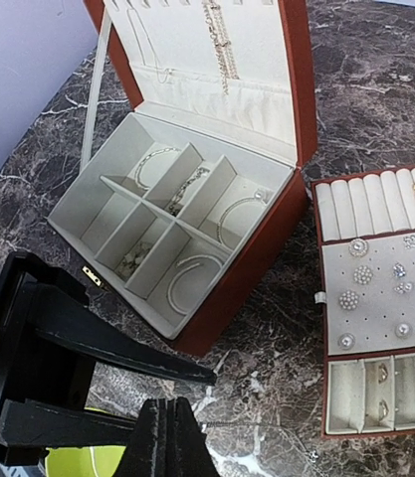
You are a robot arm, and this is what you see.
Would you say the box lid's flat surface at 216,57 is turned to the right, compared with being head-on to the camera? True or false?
false
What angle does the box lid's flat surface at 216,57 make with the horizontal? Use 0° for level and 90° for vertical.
73°
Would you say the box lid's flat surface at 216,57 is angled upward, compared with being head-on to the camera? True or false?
false
